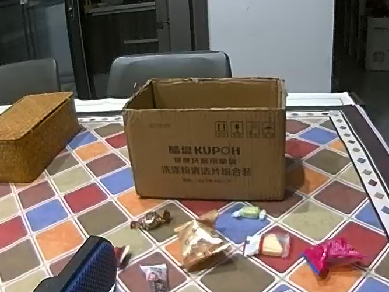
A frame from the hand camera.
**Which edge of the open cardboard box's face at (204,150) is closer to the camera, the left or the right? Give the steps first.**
Normal (right, down, forward): x=-0.20, y=0.48, z=-0.86
Result: Right

